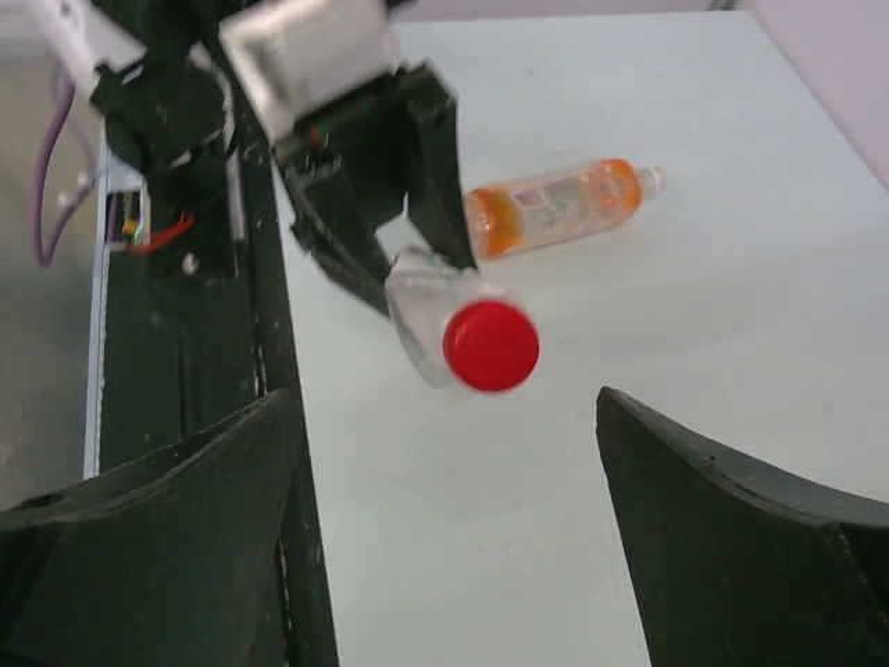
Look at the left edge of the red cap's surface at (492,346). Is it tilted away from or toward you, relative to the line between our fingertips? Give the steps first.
Normal (right, down, forward): [0.14, 0.05, -0.99]
Line between the fingertips: [1.00, -0.01, -0.02]
Result: Toward.

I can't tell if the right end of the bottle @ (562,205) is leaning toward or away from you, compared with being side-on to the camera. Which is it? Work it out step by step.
Ends: right (663,180); left (468,229)
Axis, left to right (right, down, forward): [0.92, -0.29, 0.26]
Result: Away.

